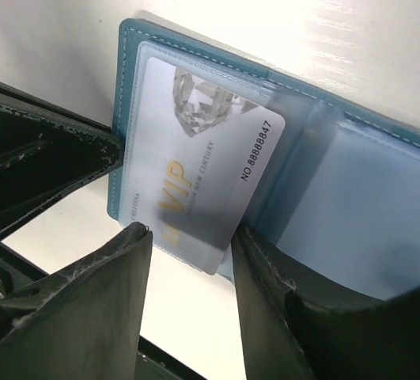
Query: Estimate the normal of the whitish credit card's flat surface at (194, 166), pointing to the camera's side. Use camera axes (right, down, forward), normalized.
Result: [-0.43, 0.45, -0.78]
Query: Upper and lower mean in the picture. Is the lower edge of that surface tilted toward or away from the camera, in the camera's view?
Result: Away.
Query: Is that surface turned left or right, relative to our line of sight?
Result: Left.
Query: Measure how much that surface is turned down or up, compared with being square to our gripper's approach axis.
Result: Up by 19°.
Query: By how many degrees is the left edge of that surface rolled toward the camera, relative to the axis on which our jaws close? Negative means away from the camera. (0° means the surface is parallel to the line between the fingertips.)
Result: -28
